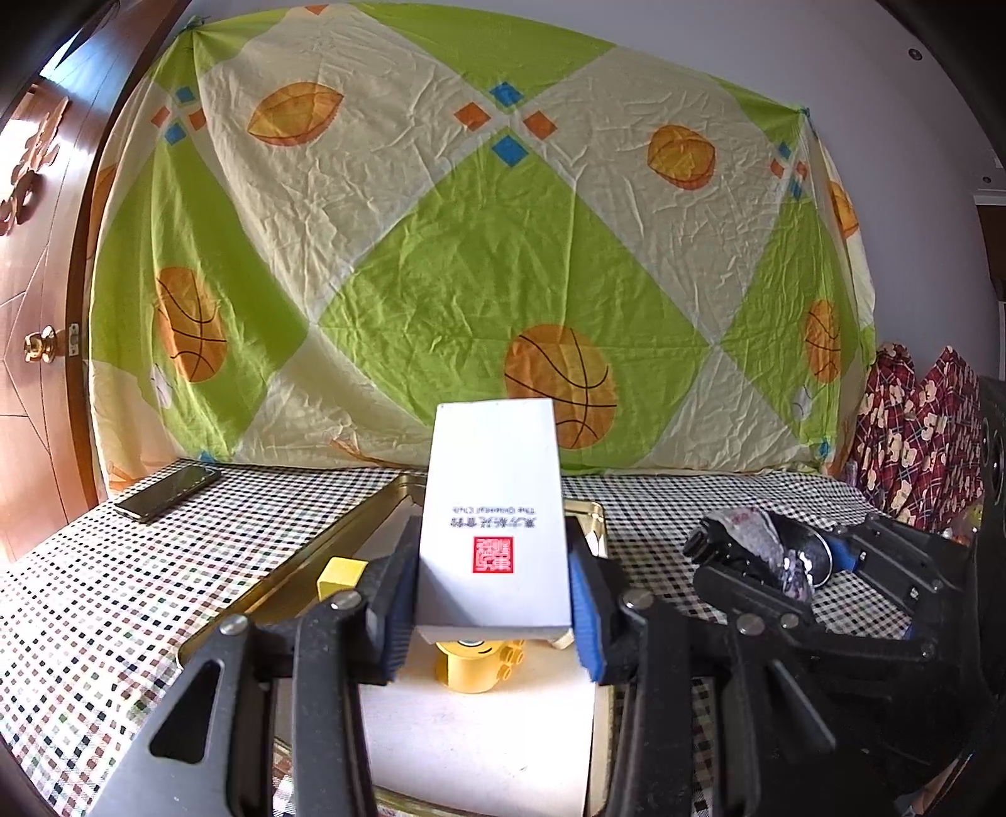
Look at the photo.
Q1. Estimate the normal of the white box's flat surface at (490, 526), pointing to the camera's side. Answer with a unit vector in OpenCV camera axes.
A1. [-0.02, -0.64, -0.76]

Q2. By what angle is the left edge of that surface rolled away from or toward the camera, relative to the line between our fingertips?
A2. 3° away

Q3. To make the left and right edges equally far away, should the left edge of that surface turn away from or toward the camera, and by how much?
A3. turn it 3° toward the camera

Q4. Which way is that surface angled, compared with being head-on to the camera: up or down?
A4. up

